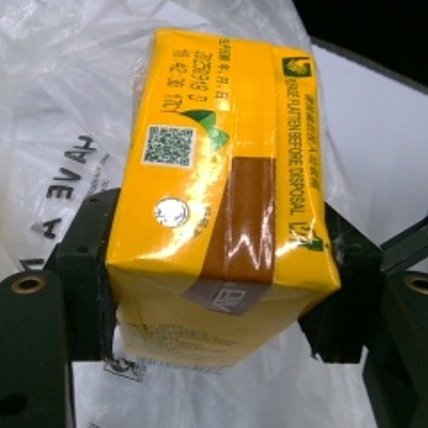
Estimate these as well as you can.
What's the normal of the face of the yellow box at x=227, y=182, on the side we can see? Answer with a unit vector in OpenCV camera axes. x=0.17, y=-0.42, z=-0.89
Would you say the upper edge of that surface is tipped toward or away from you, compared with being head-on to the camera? Away from me
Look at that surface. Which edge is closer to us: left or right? The left edge
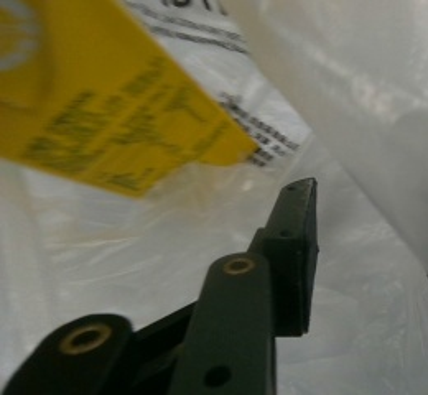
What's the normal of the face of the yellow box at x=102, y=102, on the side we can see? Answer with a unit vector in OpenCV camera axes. x=0.60, y=0.68, z=-0.42
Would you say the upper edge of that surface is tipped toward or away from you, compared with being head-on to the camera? Toward me
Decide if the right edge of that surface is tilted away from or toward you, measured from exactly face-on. Away from me
